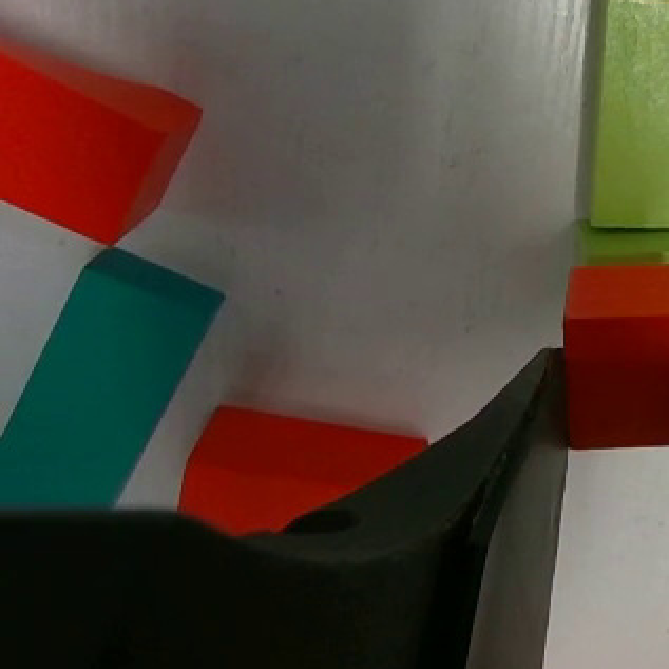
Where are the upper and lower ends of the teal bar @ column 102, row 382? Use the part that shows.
column 155, row 262 and column 44, row 513
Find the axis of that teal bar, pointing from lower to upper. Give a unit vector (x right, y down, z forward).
x=0.38, y=-0.82, z=-0.44
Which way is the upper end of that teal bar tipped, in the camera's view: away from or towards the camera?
Towards the camera
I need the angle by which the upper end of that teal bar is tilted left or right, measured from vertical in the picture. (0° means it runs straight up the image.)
Right by 24°
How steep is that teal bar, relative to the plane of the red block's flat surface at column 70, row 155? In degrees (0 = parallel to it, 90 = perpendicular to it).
0°
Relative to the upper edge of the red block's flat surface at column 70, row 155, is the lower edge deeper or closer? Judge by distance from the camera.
Deeper
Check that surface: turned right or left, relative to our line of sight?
Left
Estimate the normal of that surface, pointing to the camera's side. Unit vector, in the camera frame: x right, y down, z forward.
x=-0.09, y=0.43, z=-0.90
